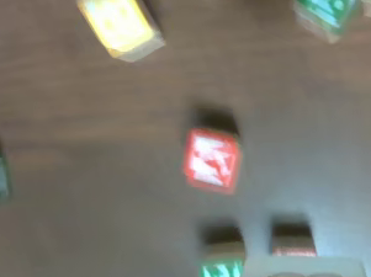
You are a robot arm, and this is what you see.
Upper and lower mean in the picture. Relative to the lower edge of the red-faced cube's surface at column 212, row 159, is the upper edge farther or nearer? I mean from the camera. Nearer
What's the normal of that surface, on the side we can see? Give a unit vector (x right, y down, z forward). (-0.20, 0.11, -0.97)
